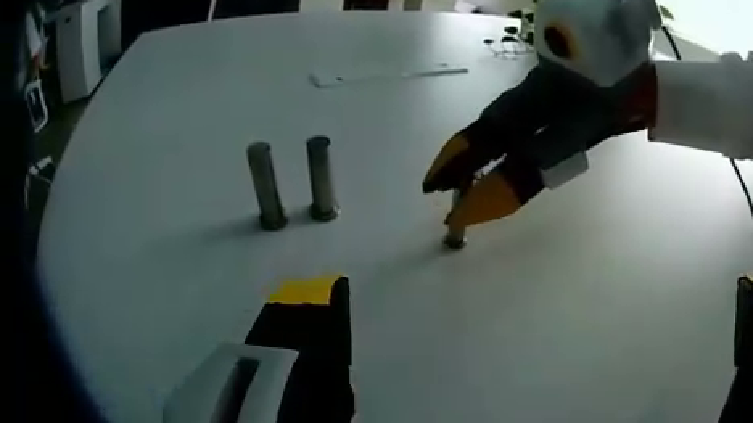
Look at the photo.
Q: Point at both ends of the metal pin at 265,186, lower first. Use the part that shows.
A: 276,229 and 257,142
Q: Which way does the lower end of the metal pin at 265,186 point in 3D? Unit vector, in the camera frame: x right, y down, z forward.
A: [0.02, 0.77, 0.64]
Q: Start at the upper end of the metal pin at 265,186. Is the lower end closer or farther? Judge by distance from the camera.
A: Farther.
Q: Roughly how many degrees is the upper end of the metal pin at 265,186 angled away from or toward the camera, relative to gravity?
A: Away from the camera by 2°.
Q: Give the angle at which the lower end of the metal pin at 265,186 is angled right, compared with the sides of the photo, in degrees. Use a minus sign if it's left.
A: 12
